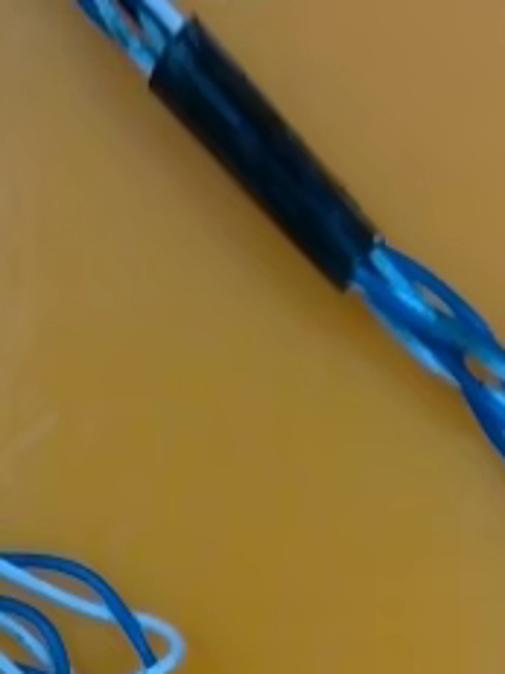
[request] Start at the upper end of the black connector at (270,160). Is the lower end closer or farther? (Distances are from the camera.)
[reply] closer
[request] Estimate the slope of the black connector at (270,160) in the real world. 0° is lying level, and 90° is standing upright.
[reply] 1°
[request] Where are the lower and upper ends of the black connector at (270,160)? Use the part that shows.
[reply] (363,266) and (168,44)
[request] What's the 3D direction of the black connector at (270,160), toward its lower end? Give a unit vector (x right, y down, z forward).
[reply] (0.71, 0.69, -0.14)
